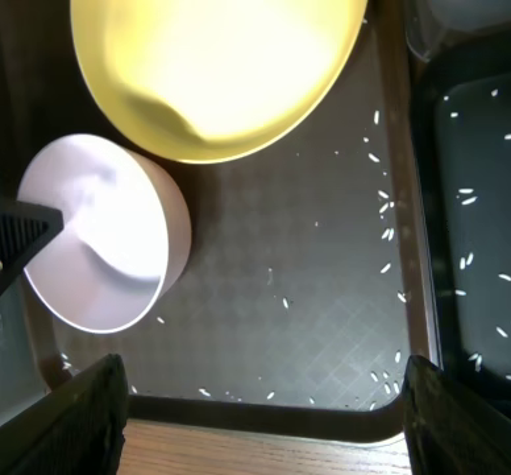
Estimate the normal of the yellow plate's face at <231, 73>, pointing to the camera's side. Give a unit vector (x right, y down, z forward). [-0.38, 0.15, -0.91]
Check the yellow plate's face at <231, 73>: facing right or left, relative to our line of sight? left
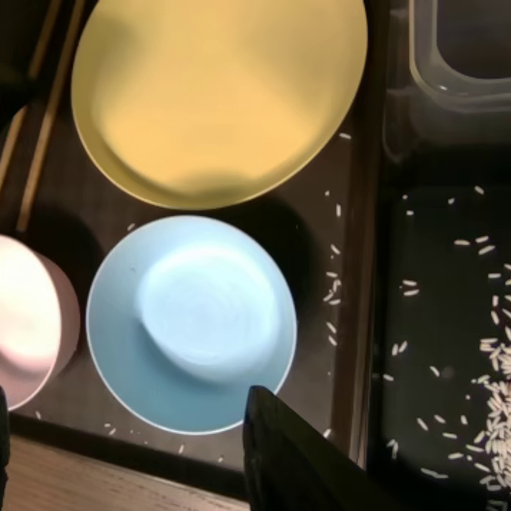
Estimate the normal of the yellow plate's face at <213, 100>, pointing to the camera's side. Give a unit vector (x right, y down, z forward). [-0.15, -0.04, -0.99]
